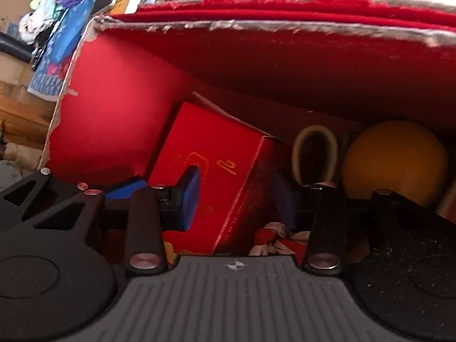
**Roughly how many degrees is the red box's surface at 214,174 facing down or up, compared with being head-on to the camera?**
up by 9 deg

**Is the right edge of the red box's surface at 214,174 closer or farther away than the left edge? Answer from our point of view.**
closer

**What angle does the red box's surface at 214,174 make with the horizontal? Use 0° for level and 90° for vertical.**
2 deg

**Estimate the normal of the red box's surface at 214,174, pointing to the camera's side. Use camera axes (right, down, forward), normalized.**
(-0.58, -0.13, -0.81)

